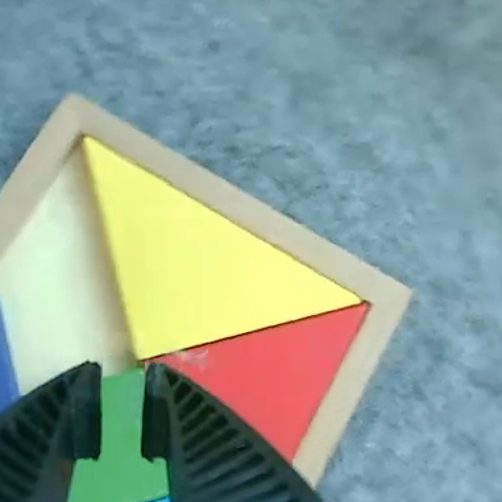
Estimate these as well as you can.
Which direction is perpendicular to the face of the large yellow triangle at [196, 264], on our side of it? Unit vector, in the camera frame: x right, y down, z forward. x=0.25, y=-0.23, z=-0.94
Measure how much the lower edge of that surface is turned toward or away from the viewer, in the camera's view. 12 deg toward
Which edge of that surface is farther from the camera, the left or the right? right
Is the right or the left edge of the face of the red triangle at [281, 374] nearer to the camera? left
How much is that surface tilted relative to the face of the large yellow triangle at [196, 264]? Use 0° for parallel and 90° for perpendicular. 3 deg
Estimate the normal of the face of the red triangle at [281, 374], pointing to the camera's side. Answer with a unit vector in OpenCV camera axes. x=0.28, y=-0.18, z=-0.94
